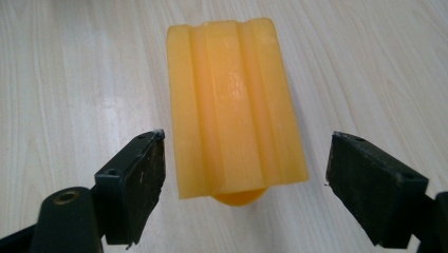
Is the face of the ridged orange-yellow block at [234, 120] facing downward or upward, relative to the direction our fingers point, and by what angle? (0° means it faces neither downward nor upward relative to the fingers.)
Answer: Up by 32 degrees.
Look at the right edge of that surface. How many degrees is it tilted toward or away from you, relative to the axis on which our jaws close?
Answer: Away by 1 degree.
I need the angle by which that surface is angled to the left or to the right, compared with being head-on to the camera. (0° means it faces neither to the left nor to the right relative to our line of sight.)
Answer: Right by 4 degrees.
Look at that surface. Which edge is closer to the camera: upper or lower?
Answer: Lower.
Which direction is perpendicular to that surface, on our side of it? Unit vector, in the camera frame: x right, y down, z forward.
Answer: [0.02, -0.24, -0.97]
